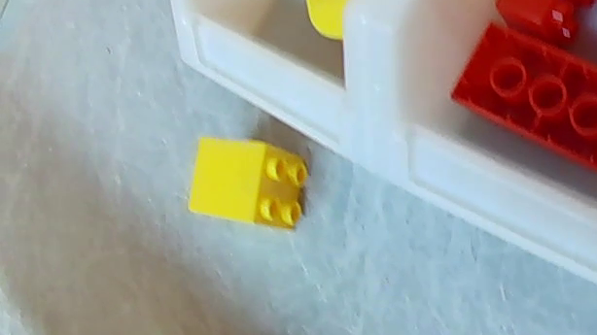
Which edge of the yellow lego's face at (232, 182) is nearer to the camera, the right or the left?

the right edge

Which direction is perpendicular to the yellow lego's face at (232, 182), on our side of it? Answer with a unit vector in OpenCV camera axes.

(-0.54, -0.15, -0.83)

